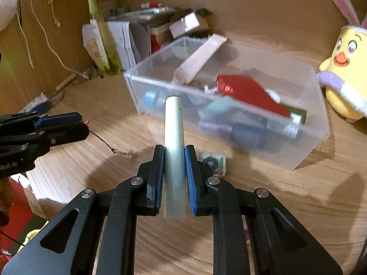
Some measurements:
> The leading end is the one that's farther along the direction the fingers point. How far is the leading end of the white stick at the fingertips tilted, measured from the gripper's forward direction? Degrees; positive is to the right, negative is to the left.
-1
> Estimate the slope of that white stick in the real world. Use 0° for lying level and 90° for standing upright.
9 deg
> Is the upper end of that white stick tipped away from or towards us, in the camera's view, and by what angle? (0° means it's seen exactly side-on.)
Away from us by 26 deg
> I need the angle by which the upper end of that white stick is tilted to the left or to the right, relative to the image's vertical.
To the left by 1 deg
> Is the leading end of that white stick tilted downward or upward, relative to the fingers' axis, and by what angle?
Upward by 36 deg
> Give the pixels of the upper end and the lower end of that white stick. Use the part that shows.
(173, 96) and (175, 217)
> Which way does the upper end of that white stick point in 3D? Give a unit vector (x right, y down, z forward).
[-0.05, -0.87, 0.49]
